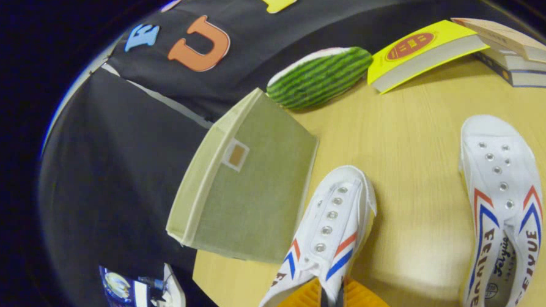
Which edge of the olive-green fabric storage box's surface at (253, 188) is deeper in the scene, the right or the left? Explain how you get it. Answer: Normal (right, down, forward): x=0.66, y=-0.22, z=-0.72
Result: Right.
